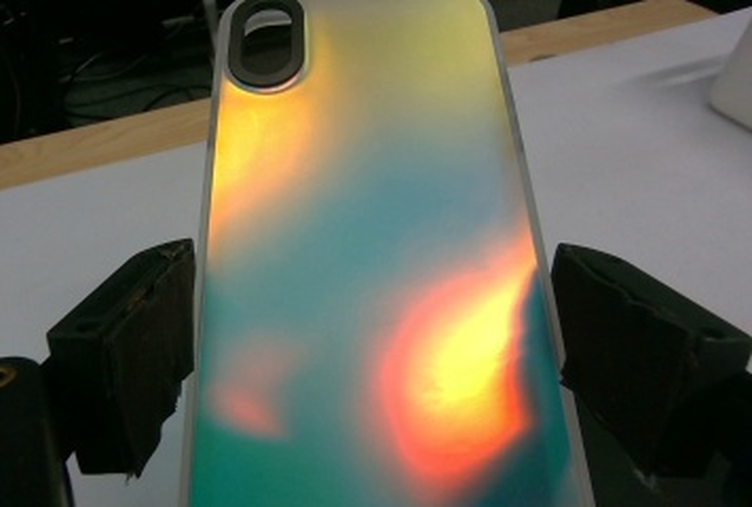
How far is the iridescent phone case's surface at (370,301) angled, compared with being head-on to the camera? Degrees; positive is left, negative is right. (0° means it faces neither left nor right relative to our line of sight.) -5
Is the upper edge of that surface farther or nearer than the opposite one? Farther
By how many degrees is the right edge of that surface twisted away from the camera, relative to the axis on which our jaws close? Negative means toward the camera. 0
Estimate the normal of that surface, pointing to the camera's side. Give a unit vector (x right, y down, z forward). (0.10, -0.26, -0.96)
